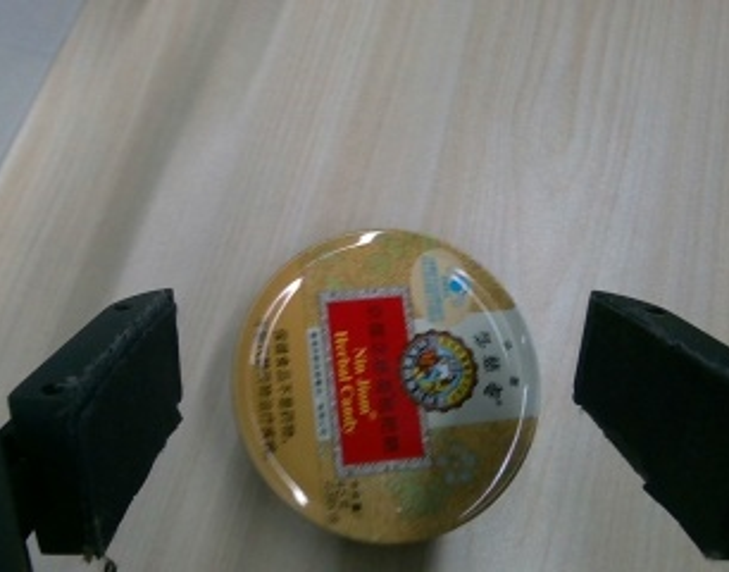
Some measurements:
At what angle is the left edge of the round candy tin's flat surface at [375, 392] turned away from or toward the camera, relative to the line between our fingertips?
Toward by 3°.
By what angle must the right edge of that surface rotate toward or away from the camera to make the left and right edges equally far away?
Turn it toward the camera by 7°.
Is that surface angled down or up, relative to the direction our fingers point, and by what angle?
Up by 32°.
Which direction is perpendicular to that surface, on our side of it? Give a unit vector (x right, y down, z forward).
(0.11, -0.26, -0.96)
